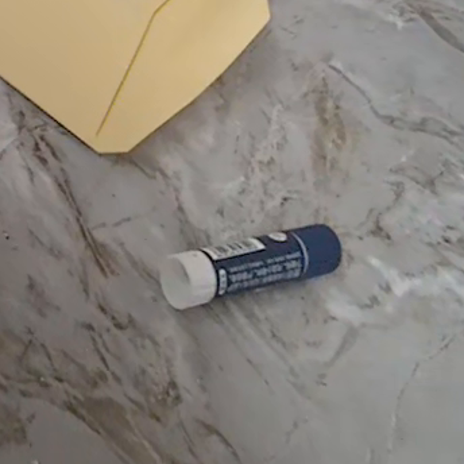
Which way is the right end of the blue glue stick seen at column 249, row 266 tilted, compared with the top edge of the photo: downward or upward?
up
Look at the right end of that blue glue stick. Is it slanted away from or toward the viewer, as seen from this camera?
away
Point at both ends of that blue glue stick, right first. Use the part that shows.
column 342, row 245 and column 162, row 285
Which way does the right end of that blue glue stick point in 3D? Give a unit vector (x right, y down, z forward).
x=0.76, y=-0.16, z=0.63
